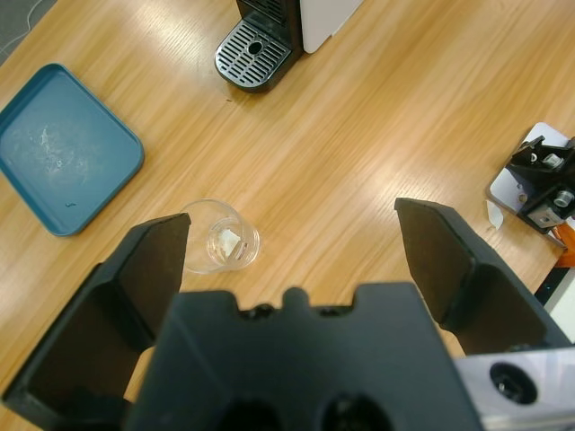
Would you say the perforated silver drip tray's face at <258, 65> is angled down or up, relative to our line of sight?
up
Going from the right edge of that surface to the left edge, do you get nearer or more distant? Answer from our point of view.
more distant
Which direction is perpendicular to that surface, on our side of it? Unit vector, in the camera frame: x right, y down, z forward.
x=-0.11, y=-0.18, z=-0.98
